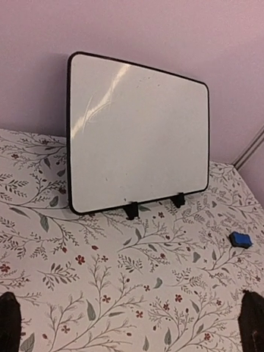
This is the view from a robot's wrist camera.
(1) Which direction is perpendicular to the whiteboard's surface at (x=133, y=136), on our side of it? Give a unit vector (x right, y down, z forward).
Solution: [0.62, 0.10, -0.78]
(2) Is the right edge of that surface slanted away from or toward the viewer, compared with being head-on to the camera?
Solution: Away from the viewer.
